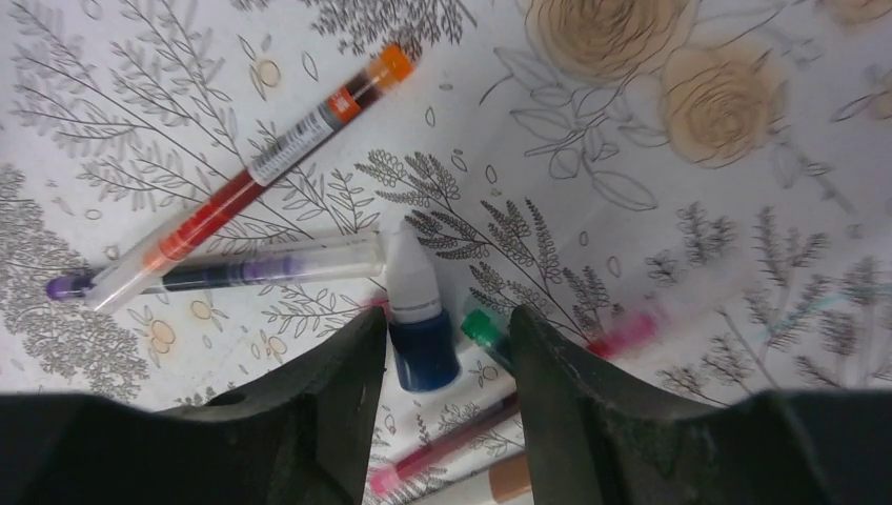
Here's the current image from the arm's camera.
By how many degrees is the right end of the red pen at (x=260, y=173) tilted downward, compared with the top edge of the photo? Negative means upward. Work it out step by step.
Ends: right (x=406, y=56); left (x=92, y=309)
Result: -39

